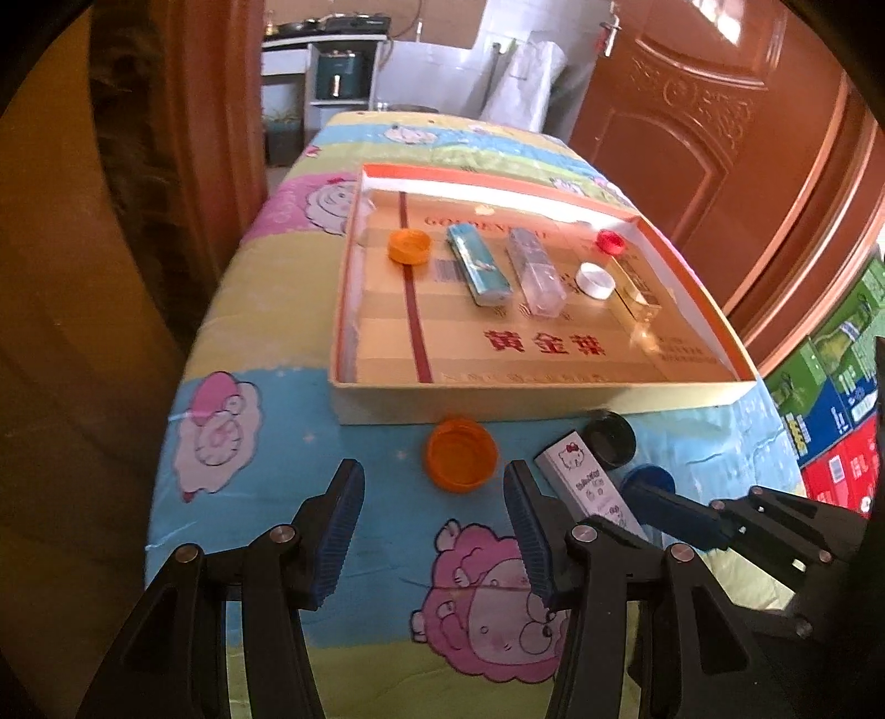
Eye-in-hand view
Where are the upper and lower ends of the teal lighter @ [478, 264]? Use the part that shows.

[456, 222] and [498, 308]

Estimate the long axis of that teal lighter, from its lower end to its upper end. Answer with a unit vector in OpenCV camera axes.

x=-0.22, y=-0.79, z=0.57

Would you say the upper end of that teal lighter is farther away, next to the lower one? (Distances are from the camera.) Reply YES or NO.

YES

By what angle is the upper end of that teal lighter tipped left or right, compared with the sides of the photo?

left by 26 deg

